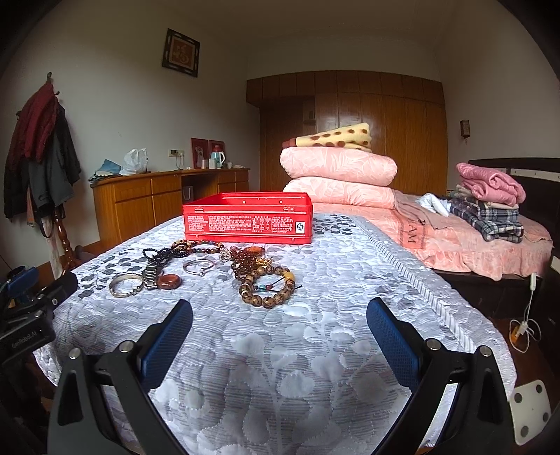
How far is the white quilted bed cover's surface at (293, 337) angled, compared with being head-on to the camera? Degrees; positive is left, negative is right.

-2

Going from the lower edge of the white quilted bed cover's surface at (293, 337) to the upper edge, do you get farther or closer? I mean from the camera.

Farther.

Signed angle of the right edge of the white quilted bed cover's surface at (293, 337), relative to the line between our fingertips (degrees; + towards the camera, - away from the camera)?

0

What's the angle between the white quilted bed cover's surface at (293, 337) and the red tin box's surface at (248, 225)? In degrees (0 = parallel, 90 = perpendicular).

90 deg.

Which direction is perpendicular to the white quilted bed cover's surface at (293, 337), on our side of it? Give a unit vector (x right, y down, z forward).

x=0.00, y=-0.97, z=-0.25

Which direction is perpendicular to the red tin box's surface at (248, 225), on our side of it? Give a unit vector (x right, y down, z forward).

x=-0.08, y=0.25, z=-0.97

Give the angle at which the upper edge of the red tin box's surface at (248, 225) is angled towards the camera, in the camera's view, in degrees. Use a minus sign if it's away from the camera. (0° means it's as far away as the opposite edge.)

14

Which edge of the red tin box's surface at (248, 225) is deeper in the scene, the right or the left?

Left.

